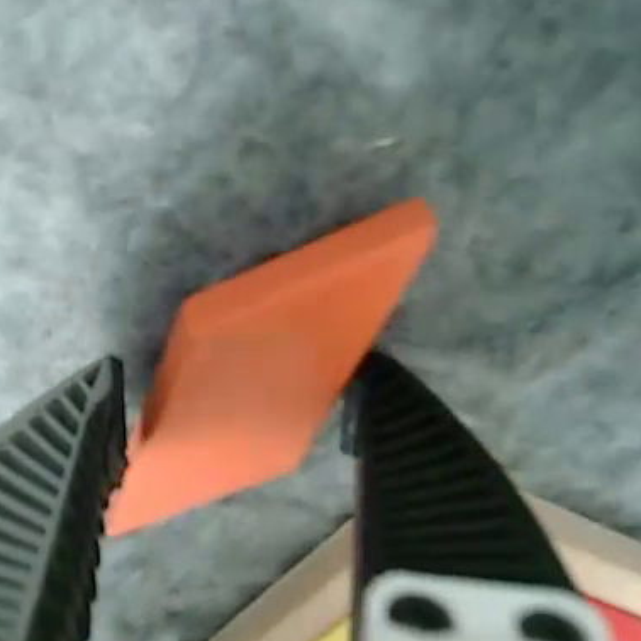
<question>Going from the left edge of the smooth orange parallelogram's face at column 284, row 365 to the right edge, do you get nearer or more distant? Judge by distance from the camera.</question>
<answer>more distant</answer>
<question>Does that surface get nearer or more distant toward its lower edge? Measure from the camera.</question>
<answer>more distant</answer>
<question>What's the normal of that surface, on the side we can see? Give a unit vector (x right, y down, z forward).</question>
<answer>x=0.29, y=0.71, z=-0.65</answer>
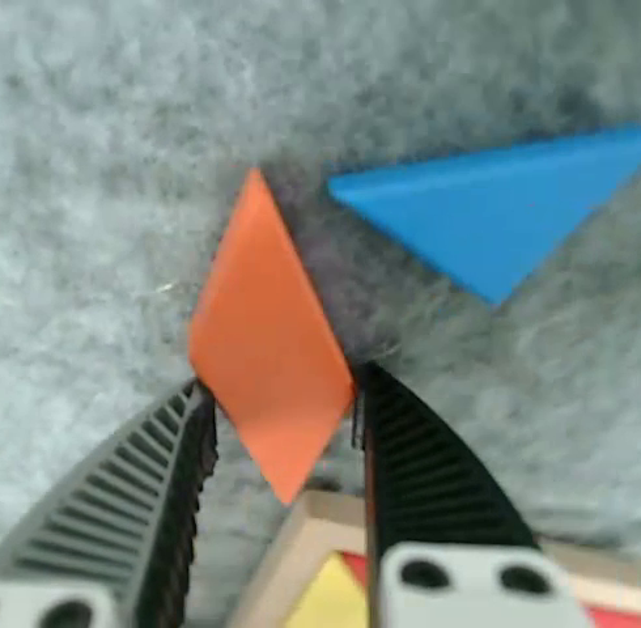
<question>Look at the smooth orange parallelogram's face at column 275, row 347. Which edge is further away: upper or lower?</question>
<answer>lower</answer>
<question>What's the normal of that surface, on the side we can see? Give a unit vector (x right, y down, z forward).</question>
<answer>x=0.02, y=0.56, z=-0.83</answer>
